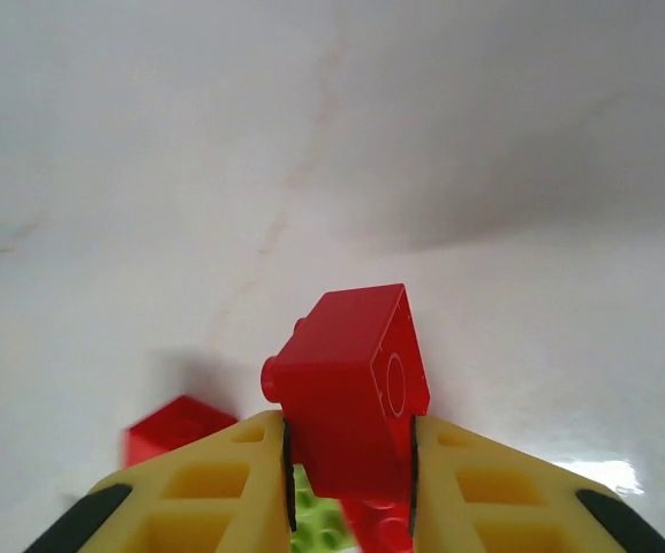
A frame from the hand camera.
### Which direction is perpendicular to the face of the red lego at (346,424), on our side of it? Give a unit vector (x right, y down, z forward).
[-0.27, 0.39, -0.88]

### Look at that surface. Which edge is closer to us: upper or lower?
Upper

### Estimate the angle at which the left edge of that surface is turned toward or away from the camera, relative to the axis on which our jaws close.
Away by 14 deg

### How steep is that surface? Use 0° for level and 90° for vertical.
13 deg

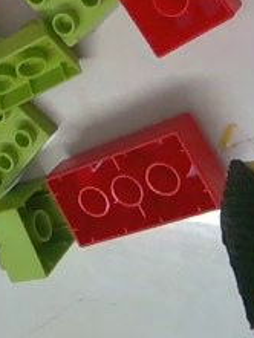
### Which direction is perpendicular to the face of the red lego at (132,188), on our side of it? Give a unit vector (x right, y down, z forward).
[-0.32, 0.41, -0.86]

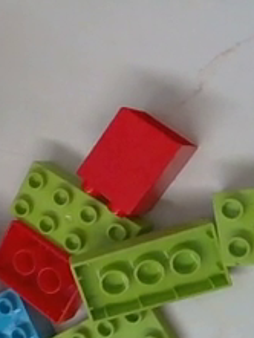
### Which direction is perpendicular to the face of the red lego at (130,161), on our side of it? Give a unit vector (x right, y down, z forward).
[-0.32, 0.00, -0.95]

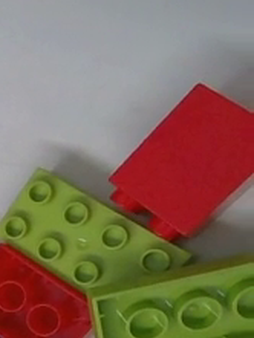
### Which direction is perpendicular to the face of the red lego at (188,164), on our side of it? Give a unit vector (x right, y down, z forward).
[-0.18, -0.13, -0.98]

